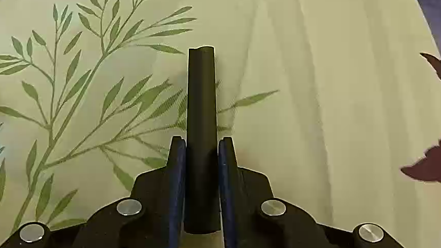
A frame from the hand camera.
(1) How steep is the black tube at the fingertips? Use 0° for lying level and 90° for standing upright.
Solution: 3°.
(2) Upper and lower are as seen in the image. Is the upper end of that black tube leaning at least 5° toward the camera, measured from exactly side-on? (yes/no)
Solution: No.
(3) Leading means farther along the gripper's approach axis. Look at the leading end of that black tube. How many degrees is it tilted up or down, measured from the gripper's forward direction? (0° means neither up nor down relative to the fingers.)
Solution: 38° up.
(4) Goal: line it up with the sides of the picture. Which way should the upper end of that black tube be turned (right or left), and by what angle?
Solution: Turn it 1° right.
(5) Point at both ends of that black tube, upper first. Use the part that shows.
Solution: (200, 46) and (203, 233)
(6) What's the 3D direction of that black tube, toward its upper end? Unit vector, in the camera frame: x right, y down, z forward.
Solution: [-0.05, -0.89, 0.45]
